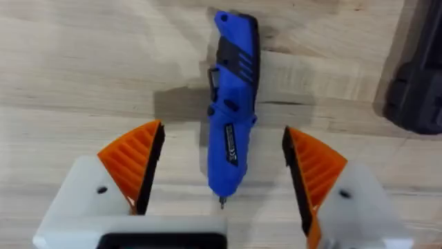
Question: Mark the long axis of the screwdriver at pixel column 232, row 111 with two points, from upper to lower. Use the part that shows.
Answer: column 242, row 12 and column 221, row 207

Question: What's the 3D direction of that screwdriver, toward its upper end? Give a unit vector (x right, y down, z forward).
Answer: [0.10, -0.97, -0.23]

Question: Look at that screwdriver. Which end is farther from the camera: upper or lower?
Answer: lower

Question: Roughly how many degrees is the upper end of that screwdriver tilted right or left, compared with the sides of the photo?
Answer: 6° right

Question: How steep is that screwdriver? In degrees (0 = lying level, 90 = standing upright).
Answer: 4°

